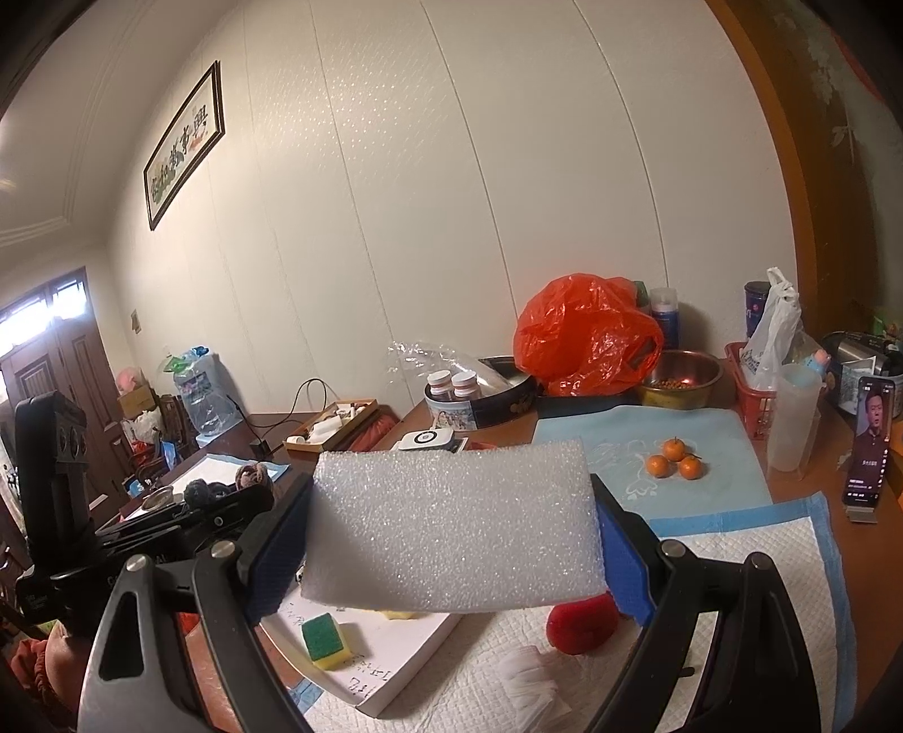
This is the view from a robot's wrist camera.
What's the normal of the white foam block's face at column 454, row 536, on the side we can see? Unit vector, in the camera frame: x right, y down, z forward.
x=-0.09, y=-0.59, z=-0.81
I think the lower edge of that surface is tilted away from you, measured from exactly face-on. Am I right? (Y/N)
N
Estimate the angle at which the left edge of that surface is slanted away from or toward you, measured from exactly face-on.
5 degrees away
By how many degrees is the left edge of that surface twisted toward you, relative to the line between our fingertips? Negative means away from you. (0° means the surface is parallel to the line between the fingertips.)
-5
